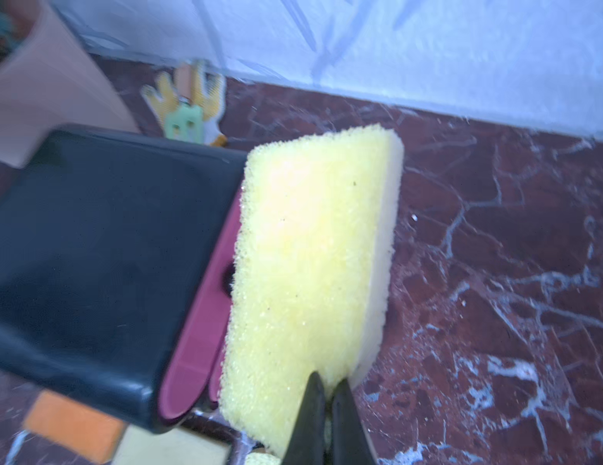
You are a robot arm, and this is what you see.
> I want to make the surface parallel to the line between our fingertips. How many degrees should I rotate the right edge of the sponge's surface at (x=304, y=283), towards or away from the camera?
Turn it 32 deg away from the camera
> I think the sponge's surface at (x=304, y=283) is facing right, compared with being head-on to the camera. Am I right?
No
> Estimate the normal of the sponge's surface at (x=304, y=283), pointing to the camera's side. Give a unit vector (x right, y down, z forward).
[-0.61, -0.14, -0.78]
